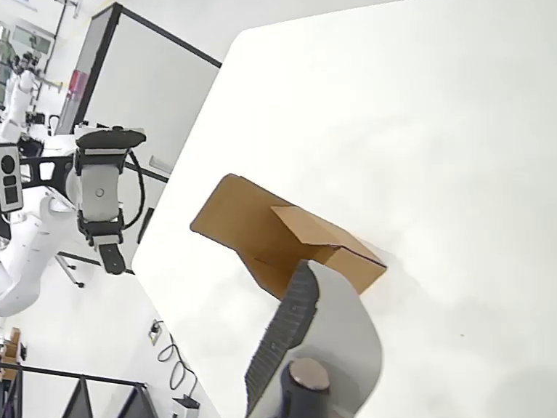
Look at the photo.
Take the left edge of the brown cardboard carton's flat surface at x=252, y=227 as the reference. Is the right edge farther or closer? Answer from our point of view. farther
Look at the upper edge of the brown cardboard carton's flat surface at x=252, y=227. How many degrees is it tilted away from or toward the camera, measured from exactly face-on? toward by 28 degrees
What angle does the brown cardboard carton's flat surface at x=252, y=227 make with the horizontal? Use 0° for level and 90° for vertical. 78 degrees
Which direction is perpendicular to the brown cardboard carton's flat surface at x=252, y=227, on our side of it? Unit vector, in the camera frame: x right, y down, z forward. x=0.35, y=0.41, z=-0.84
